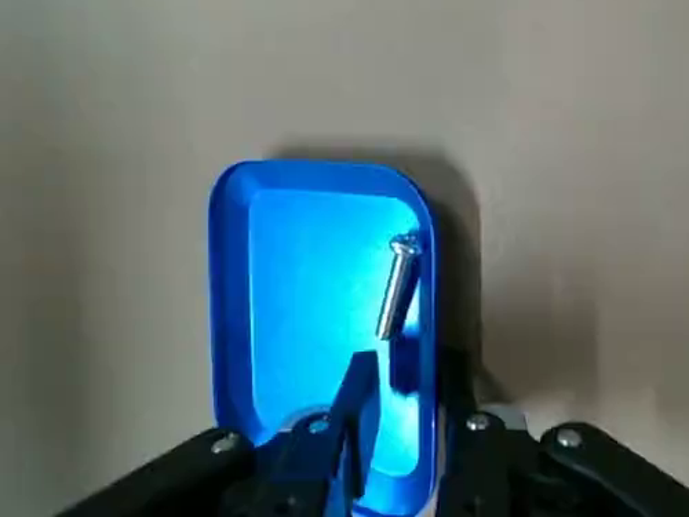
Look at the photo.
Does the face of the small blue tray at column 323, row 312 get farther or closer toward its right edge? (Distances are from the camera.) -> closer
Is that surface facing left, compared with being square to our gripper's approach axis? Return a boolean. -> true
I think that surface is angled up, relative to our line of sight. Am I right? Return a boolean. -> false
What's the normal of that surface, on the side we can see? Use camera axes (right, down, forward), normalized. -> x=-0.59, y=0.15, z=-0.80
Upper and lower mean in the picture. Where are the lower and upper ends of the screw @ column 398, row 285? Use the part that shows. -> column 385, row 340 and column 411, row 232
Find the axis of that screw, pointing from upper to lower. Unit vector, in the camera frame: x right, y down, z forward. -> x=-0.20, y=0.94, z=0.28
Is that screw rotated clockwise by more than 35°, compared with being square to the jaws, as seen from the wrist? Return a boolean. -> false
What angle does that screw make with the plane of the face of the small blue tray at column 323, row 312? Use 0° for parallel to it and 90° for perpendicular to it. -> 2°
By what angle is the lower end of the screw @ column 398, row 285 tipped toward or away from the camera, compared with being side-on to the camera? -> away from the camera by 18°
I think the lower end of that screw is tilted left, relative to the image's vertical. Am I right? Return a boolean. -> true
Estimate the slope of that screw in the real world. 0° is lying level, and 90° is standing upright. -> 4°
